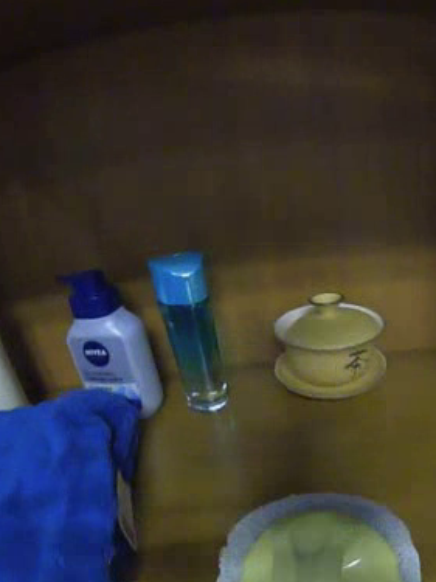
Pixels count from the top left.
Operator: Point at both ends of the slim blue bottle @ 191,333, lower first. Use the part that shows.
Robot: 213,413 and 170,254
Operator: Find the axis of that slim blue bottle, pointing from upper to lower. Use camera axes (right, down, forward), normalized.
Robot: x=0.16, y=0.88, z=0.44
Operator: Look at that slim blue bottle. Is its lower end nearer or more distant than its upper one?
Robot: more distant
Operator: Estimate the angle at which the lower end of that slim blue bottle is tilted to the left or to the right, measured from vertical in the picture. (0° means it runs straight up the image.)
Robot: 15° right
